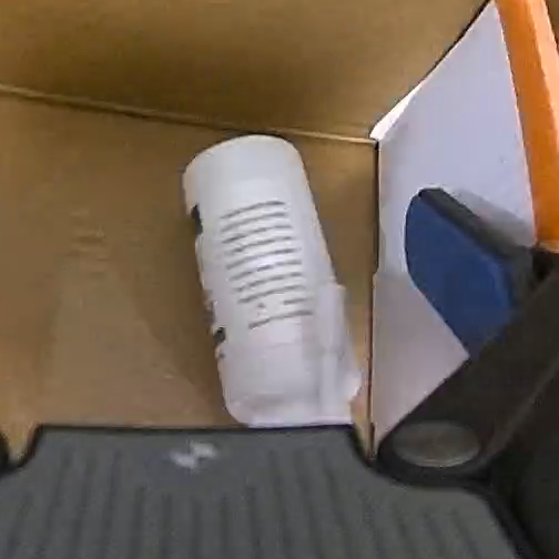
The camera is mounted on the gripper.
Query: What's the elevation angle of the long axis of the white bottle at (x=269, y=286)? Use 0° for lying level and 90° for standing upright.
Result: 2 degrees.
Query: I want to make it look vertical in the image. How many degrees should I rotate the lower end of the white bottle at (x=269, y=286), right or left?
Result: Turn it left by 12 degrees.
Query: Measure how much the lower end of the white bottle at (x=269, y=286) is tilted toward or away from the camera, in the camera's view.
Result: Toward by 20 degrees.
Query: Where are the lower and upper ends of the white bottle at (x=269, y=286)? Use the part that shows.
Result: (x=300, y=433) and (x=237, y=139)
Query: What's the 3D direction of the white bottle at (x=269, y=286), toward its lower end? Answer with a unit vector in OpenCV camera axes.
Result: (0.21, 0.92, -0.33)
